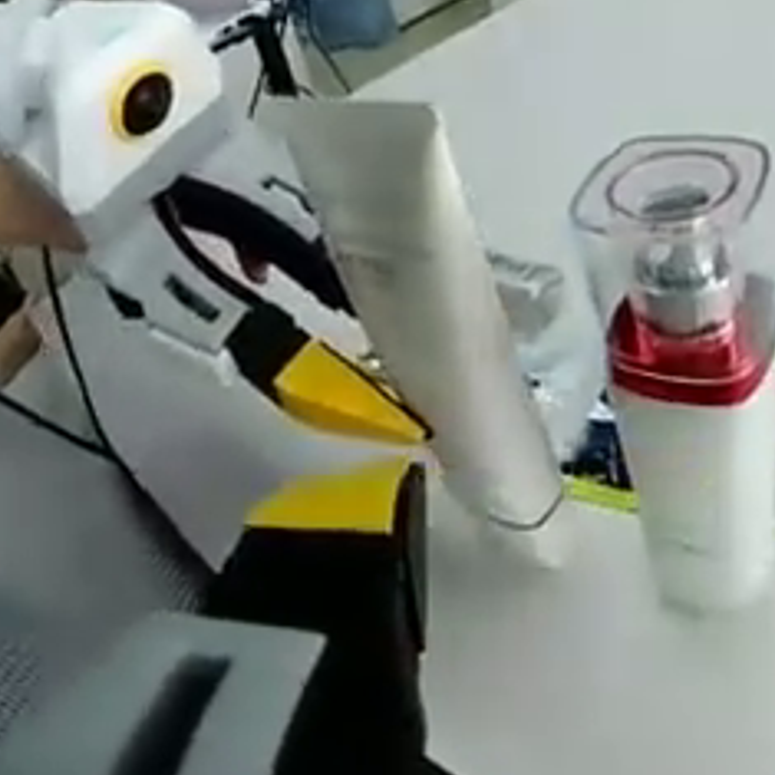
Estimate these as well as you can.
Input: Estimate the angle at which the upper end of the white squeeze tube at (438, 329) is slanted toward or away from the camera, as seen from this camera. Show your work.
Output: Ends: upper (342, 85); lower (554, 564)
Axis, lower to upper (right, down, forward): (-0.37, -0.71, -0.60)
Result: Toward the camera by 40°.
